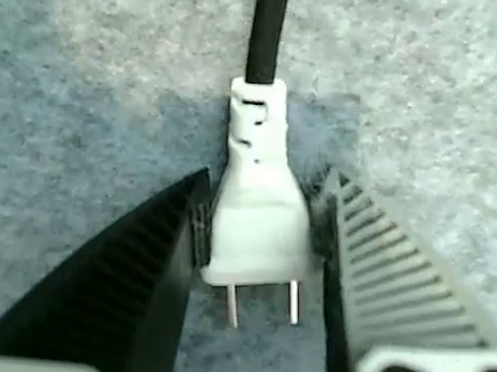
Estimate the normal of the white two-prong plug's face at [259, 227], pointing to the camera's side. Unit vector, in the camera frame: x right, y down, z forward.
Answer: x=-0.03, y=0.39, z=-0.92
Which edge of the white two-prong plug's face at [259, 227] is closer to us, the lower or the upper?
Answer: upper
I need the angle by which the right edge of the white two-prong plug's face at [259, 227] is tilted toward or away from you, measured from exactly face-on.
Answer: toward by 1 deg
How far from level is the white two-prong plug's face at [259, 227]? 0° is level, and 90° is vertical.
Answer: 12 deg
